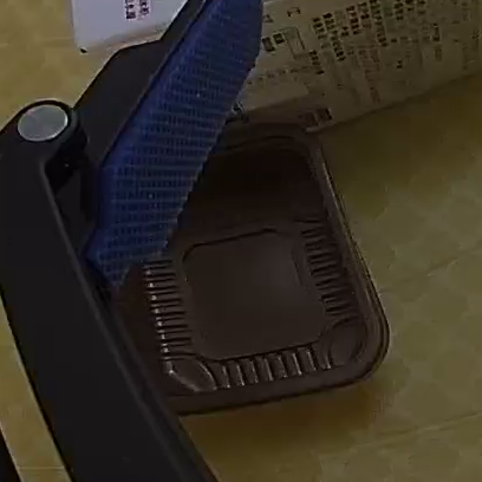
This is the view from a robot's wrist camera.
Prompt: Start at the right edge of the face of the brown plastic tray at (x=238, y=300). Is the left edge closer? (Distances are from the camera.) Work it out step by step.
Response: Normal (right, down, forward): x=-0.23, y=-0.26, z=-0.94
Result: no

